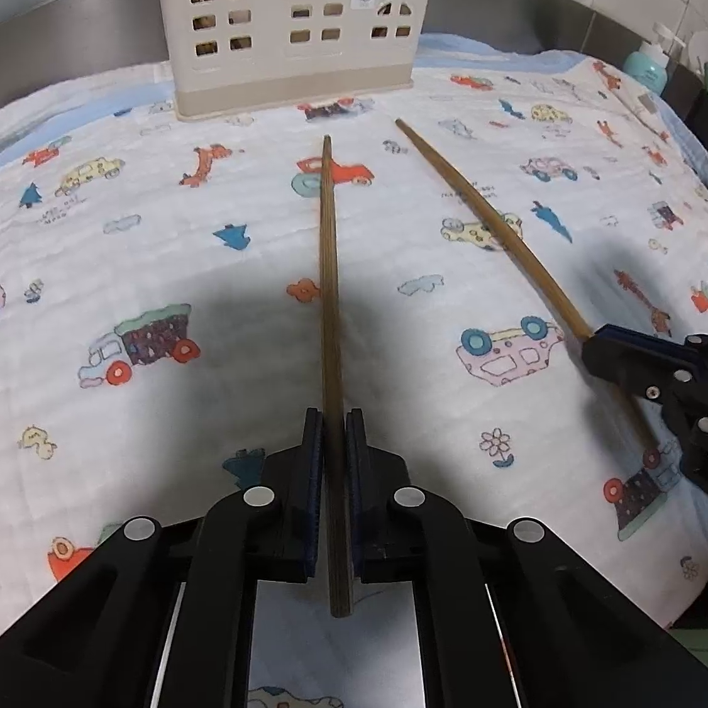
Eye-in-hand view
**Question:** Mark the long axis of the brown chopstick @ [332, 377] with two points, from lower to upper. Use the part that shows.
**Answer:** [341, 617] and [325, 135]

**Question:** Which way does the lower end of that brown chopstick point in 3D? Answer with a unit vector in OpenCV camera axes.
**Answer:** x=0.06, y=0.90, z=-0.44

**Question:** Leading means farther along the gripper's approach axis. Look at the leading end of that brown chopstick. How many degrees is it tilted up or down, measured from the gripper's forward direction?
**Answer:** 44 deg up.

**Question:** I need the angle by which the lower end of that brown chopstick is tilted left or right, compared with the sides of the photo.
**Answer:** 2 deg right.

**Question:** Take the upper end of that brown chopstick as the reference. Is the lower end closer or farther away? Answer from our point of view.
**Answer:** Closer.

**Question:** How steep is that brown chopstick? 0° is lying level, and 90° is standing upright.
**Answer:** 0 deg.

